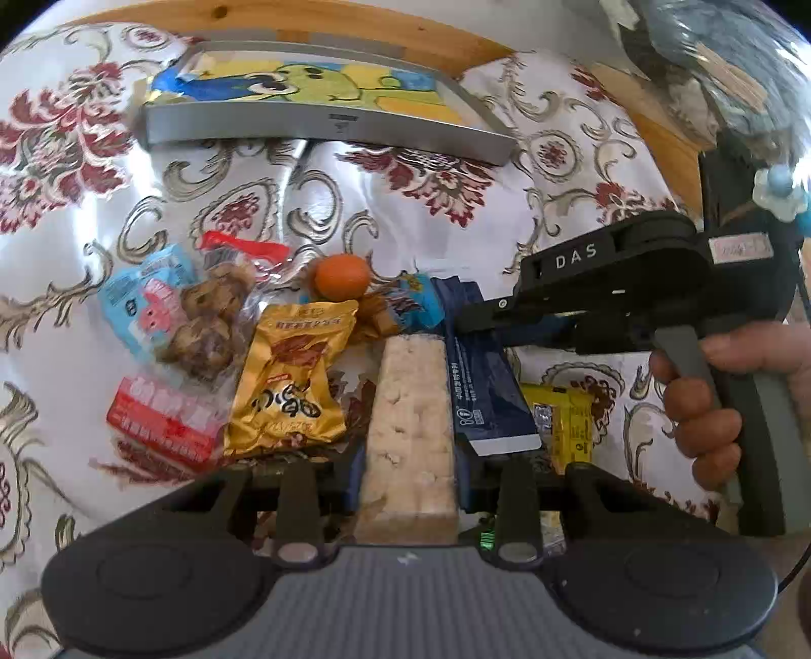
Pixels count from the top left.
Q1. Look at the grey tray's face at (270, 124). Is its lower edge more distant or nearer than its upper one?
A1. More distant

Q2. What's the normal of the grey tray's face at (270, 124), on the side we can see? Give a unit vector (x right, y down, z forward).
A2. x=0.21, y=0.87, z=-0.45

